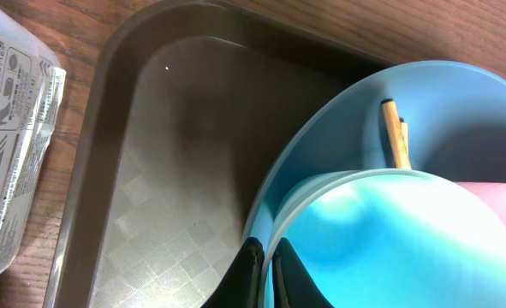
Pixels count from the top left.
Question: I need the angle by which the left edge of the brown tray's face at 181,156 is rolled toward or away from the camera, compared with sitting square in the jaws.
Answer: 16 degrees toward the camera

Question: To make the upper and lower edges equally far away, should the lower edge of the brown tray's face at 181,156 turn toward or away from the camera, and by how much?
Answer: Turn it 4 degrees toward the camera

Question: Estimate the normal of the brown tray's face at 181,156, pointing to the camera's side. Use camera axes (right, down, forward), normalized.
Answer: [0.24, 0.05, -0.97]

